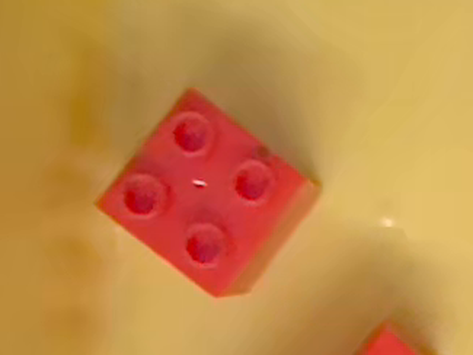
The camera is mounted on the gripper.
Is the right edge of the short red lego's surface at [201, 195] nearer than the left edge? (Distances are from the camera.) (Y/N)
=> Y
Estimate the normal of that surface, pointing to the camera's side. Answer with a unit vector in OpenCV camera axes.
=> [-0.16, -0.05, -0.99]
